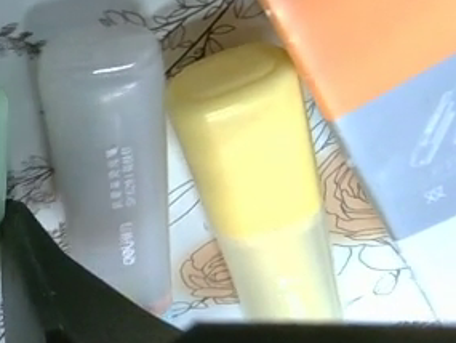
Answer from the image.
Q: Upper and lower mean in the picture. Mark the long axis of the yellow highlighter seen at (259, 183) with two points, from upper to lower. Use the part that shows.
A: (222, 51) and (298, 324)
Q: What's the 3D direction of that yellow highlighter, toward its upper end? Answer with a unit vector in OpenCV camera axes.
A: [-0.18, -0.64, -0.74]
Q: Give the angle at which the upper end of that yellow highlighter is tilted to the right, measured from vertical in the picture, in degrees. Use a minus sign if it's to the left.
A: -16
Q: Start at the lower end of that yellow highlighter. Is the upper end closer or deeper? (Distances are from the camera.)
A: Closer
